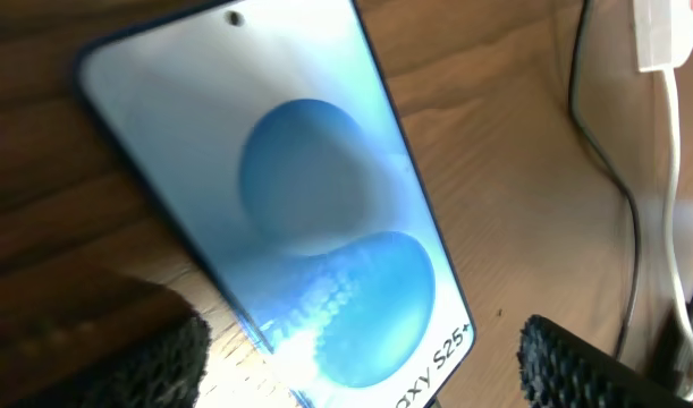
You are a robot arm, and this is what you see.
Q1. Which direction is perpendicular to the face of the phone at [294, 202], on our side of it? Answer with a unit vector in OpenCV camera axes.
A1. x=0.57, y=0.11, z=-0.82

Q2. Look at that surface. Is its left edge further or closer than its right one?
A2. closer

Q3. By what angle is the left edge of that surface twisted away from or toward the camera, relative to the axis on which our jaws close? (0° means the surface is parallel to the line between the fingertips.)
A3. toward the camera by 38°

